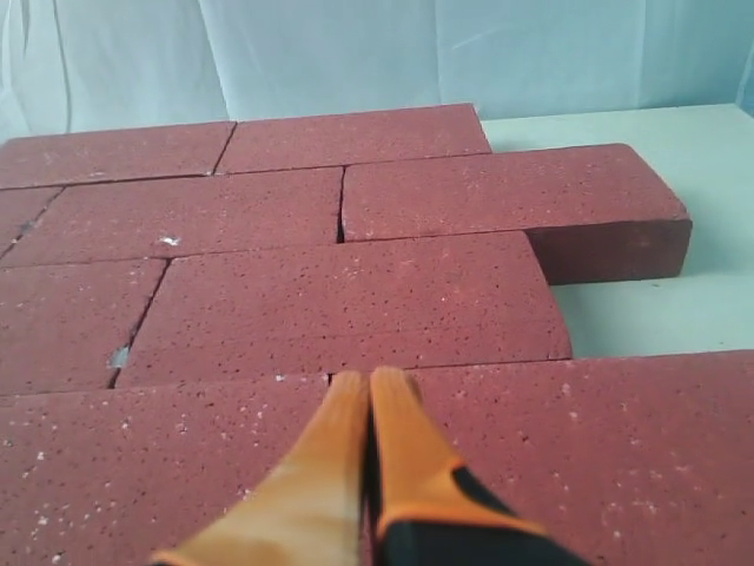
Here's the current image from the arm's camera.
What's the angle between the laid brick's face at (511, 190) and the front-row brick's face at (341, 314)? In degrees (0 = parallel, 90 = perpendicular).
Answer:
0°
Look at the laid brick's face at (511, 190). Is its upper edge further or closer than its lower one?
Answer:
Further
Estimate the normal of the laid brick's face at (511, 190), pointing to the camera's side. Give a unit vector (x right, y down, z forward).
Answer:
x=-0.08, y=-0.79, z=-0.61
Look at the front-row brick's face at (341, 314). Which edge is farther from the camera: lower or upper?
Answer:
The upper edge
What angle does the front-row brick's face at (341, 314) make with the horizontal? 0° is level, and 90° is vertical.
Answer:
1°
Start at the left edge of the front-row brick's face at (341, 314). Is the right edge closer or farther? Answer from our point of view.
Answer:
Closer
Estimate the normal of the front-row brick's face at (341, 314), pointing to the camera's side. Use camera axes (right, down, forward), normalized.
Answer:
x=-0.08, y=-0.79, z=-0.61
